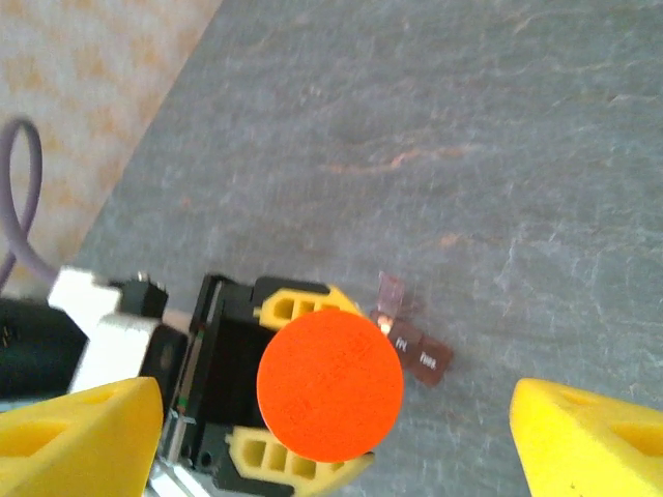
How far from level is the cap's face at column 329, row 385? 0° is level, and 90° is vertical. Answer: 29 deg
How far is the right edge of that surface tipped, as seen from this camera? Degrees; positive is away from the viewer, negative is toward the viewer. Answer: 4
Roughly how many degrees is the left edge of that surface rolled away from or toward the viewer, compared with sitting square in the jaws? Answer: 4 deg toward the viewer
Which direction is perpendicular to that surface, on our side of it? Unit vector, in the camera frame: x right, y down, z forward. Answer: x=0.07, y=-0.35, z=-0.94
